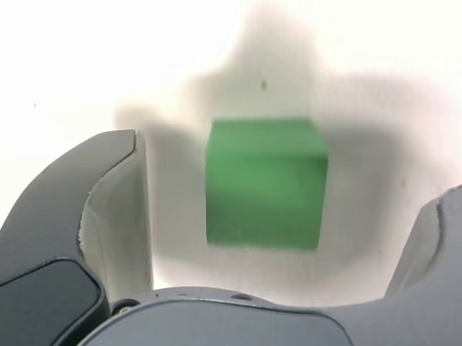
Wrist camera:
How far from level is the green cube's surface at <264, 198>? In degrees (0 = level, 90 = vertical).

7°

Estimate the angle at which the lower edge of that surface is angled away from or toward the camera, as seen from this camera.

Away from the camera by 22°

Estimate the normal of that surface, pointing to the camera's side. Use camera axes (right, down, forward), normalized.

x=0.04, y=0.31, z=-0.95

